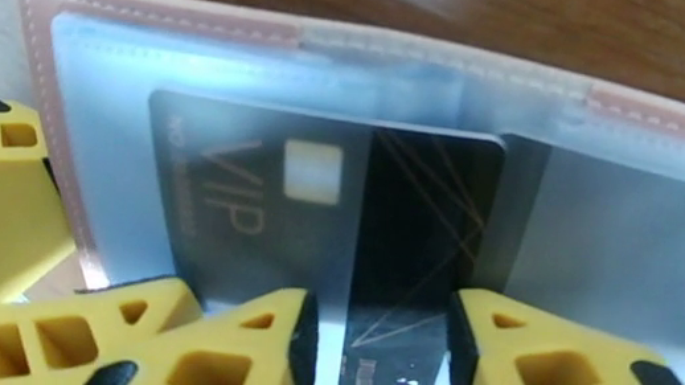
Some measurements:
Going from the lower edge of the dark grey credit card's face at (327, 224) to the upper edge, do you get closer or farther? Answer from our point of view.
closer
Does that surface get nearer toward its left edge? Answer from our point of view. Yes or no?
no
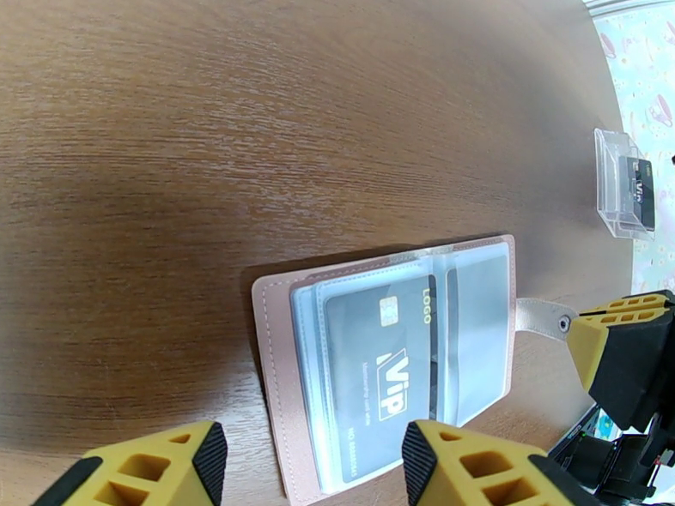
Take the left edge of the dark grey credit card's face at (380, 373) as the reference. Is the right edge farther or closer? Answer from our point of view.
farther
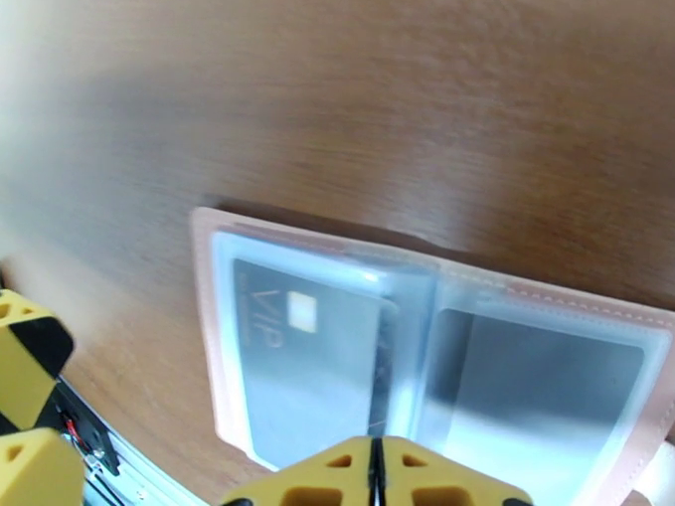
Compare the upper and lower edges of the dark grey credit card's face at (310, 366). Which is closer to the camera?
upper
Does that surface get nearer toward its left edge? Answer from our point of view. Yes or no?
no
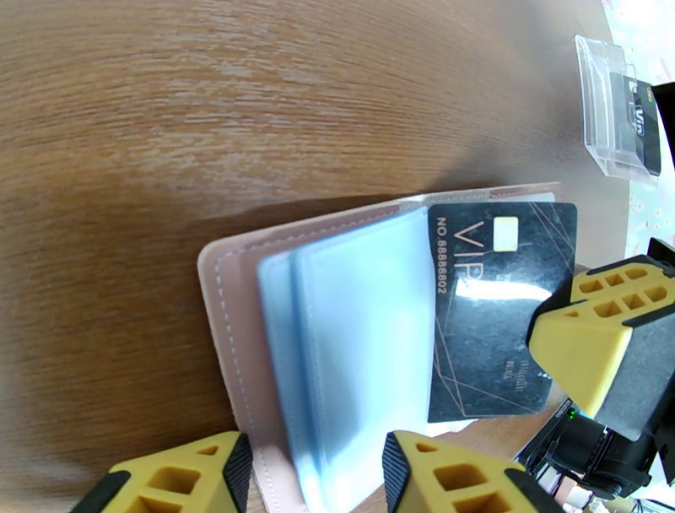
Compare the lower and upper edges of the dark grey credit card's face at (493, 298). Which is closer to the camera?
upper
